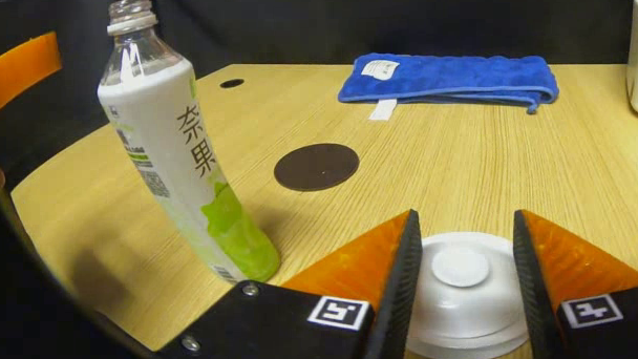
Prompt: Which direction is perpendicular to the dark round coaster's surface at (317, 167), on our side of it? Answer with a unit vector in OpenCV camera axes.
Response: x=-0.25, y=-0.79, z=-0.57

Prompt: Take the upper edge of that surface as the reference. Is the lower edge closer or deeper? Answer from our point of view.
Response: closer

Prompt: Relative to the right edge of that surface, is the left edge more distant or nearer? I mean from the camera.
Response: more distant

